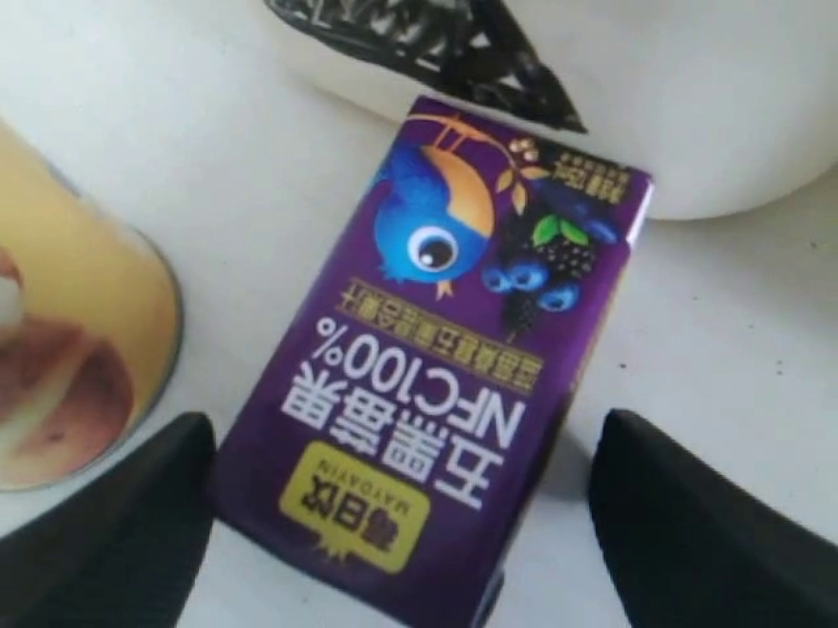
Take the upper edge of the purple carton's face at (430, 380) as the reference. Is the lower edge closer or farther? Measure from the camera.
closer

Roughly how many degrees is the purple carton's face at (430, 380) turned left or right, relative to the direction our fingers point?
10° left

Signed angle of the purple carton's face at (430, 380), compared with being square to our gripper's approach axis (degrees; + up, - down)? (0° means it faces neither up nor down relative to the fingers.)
40

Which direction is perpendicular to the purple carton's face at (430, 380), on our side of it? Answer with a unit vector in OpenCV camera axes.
x=-0.10, y=-0.30, z=-0.95

